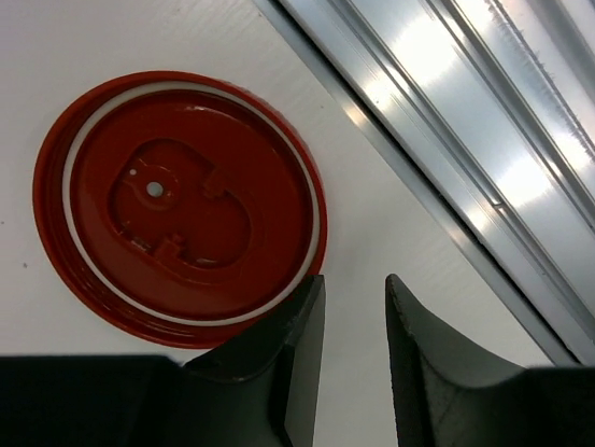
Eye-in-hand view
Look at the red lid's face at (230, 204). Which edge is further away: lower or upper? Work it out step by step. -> Normal (right, down, forward): [-0.08, 0.31, -0.95]
Result: the lower edge
